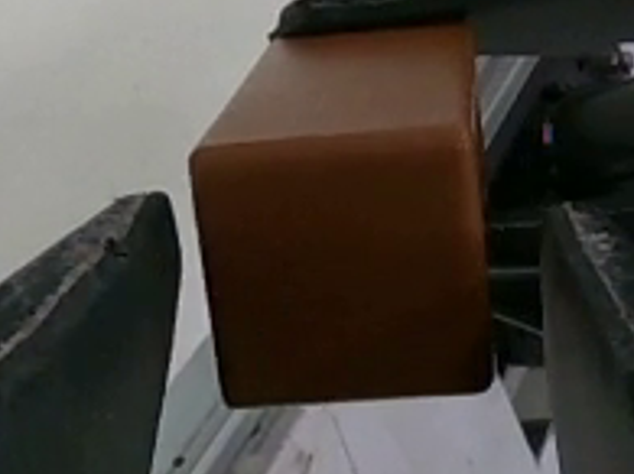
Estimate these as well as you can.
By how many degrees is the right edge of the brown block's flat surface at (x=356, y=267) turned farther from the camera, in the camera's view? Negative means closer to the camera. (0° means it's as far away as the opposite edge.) -4
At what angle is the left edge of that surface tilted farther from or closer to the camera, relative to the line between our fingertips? 1 degree farther
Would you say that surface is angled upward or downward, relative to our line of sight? down
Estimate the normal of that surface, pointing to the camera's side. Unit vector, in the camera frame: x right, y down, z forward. [-0.09, 0.33, -0.94]
